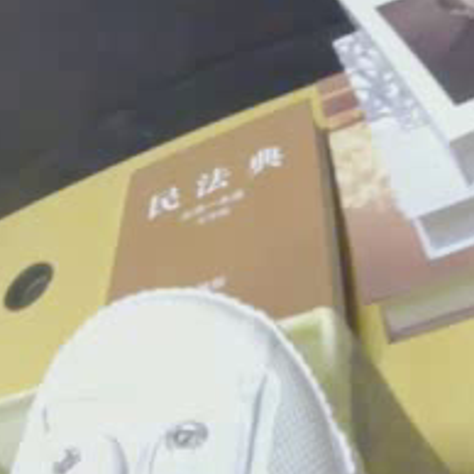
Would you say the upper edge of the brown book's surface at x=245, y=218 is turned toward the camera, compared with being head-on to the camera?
No.
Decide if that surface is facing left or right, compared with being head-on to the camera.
Left.
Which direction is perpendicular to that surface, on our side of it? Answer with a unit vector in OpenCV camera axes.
(-0.49, -0.66, -0.57)
